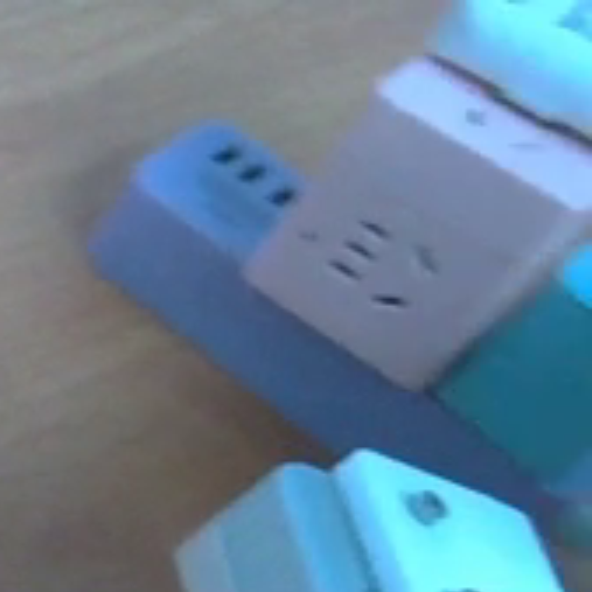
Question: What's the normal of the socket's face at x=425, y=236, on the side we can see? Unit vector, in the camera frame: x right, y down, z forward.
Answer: [-0.39, 0.35, -0.85]

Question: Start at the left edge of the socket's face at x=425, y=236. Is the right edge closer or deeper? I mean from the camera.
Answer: Closer

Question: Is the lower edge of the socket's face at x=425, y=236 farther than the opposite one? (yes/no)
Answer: Yes

